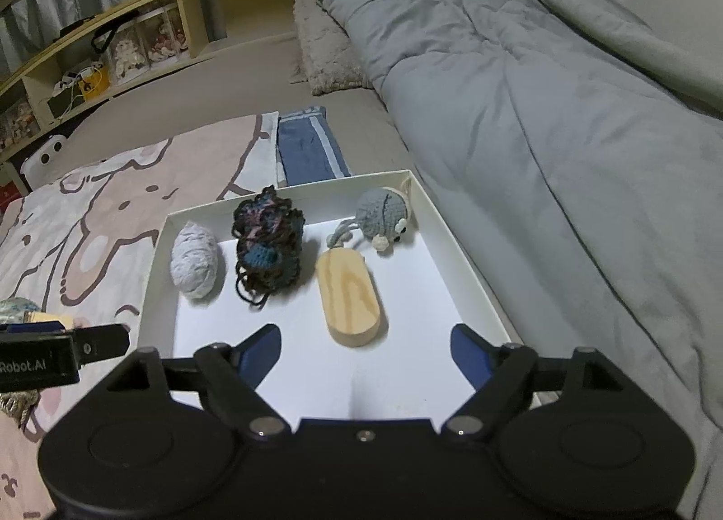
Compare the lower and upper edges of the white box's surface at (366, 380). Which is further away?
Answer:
upper
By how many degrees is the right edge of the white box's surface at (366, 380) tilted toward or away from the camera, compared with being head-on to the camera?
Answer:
1 deg toward
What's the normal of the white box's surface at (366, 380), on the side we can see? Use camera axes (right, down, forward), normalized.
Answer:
(-0.03, -0.65, -0.76)
